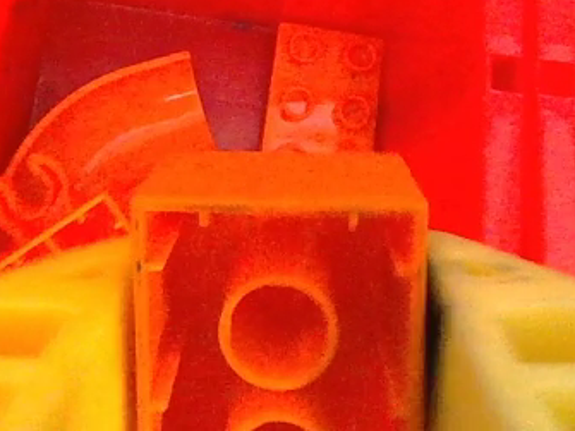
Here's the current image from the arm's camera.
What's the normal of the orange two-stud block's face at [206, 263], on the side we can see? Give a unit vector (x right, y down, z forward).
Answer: (0.03, 0.29, -0.96)
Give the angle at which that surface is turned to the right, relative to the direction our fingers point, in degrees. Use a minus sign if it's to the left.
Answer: 1
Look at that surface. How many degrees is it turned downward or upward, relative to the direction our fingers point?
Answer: 25 degrees up.
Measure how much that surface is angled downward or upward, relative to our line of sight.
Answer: 21 degrees down.
